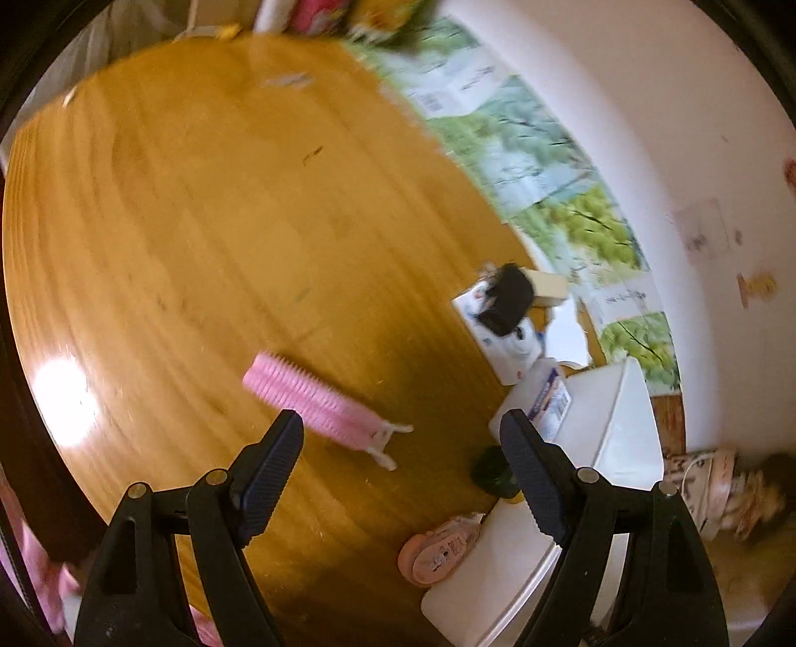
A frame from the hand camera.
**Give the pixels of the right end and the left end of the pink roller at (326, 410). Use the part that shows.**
(404, 452) and (251, 363)

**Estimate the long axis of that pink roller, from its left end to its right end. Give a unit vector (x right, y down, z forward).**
(0.80, 0.55, 0.24)

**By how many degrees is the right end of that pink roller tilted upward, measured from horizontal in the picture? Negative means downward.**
-30

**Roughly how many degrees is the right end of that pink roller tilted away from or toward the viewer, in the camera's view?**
12 degrees away.

